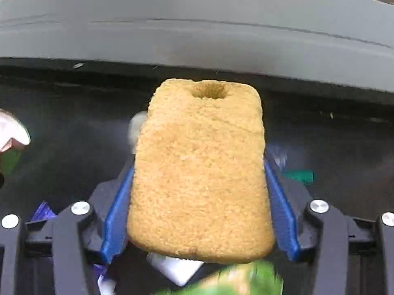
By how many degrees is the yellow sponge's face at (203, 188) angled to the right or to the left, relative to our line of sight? 0°
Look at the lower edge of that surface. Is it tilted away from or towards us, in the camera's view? towards us
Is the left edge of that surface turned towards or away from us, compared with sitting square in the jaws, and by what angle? away from us by 1°
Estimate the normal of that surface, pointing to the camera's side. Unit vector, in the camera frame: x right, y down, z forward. [-0.02, -0.50, -0.87]
